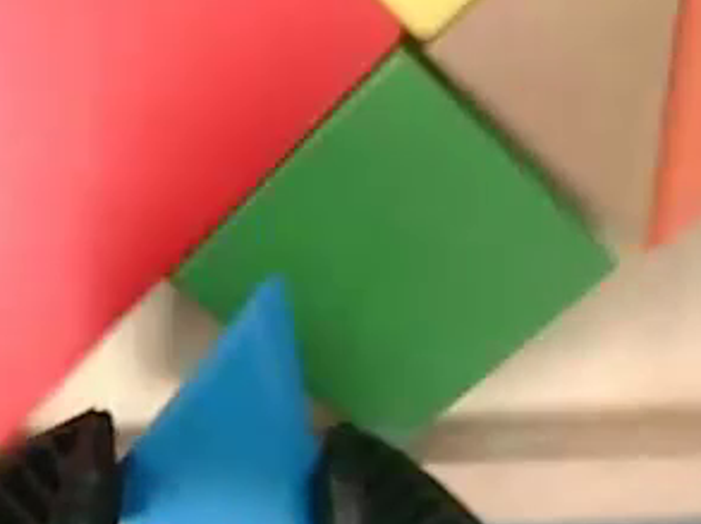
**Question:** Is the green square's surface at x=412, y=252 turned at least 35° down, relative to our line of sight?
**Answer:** No.

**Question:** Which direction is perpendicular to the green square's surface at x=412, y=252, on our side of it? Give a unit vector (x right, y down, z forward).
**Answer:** [0.07, 0.44, -0.90]

